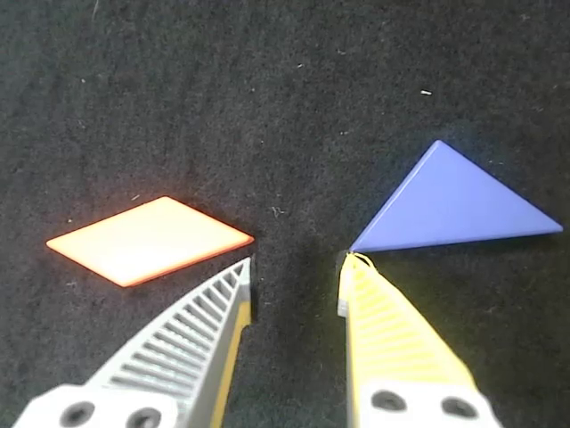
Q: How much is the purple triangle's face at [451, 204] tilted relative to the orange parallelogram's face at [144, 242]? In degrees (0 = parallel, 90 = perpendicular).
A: 6 deg
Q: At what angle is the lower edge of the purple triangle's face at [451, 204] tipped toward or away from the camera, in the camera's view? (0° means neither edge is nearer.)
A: 6 deg toward
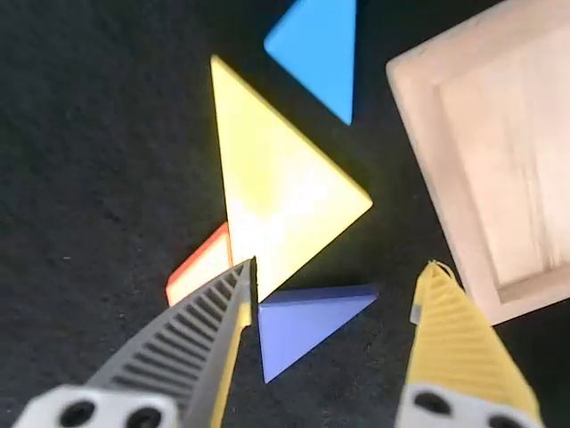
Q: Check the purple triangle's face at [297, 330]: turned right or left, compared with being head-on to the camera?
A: right
